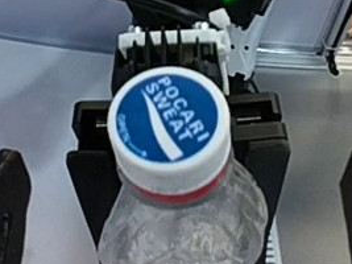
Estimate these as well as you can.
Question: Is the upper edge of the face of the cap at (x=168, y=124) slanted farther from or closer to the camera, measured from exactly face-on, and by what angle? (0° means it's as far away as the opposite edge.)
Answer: Farther by 15 deg

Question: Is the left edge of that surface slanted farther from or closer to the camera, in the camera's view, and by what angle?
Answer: Farther by 4 deg

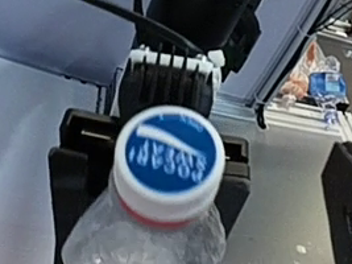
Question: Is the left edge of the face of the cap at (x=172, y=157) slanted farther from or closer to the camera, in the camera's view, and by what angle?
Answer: Closer by 5 deg

